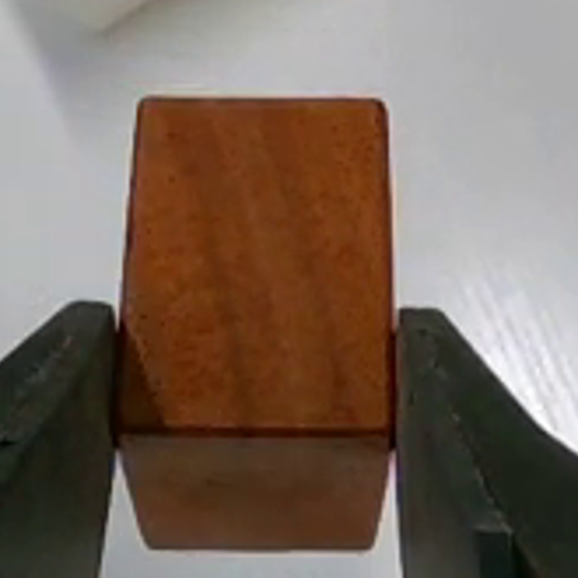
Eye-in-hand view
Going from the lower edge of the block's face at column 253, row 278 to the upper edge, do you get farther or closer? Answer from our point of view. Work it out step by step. Normal (right, down, forward): x=0.03, y=-0.43, z=-0.90
Result: Farther
